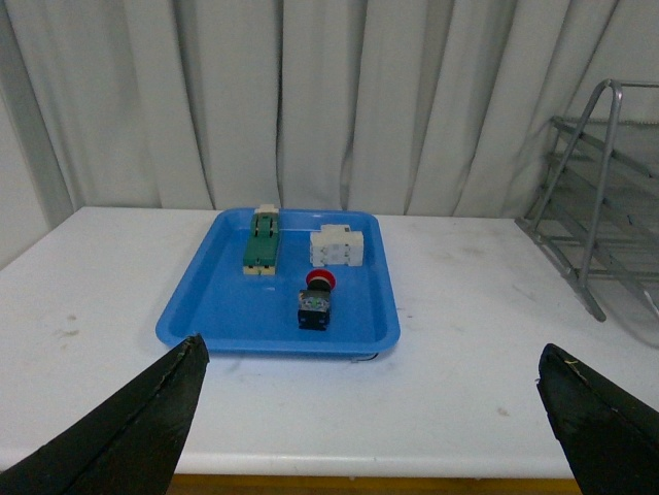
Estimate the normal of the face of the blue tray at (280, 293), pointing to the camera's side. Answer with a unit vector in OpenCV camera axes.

x=0.02, y=-0.87, z=-0.50

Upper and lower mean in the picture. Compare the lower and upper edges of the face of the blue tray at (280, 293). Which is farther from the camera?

upper

